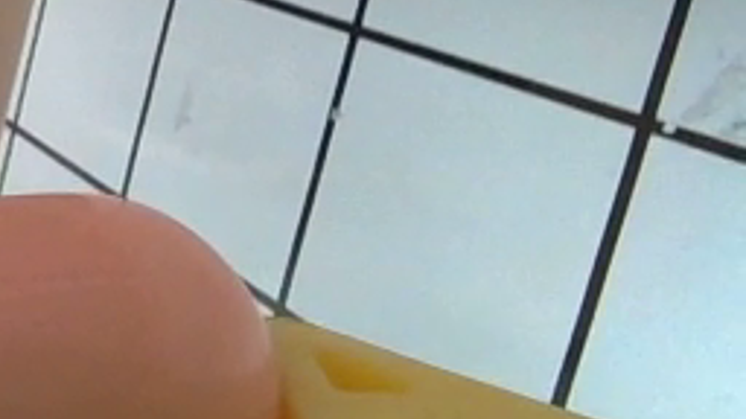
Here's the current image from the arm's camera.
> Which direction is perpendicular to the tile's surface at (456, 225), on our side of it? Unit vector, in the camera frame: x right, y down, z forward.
[-0.69, -0.05, -0.72]
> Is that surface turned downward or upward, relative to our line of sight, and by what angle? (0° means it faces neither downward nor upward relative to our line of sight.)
Up by 3°.
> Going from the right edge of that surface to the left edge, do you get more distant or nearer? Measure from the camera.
More distant.
